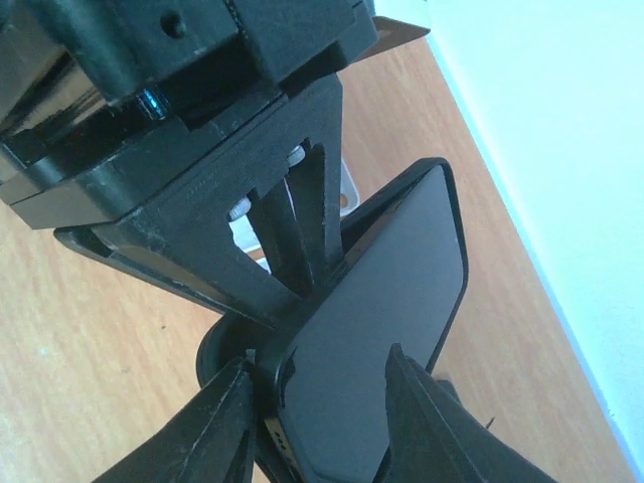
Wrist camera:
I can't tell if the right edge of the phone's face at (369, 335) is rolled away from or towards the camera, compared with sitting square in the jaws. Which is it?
Away

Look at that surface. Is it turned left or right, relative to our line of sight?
Right

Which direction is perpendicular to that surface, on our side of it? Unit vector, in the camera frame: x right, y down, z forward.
[0.80, -0.06, -0.60]

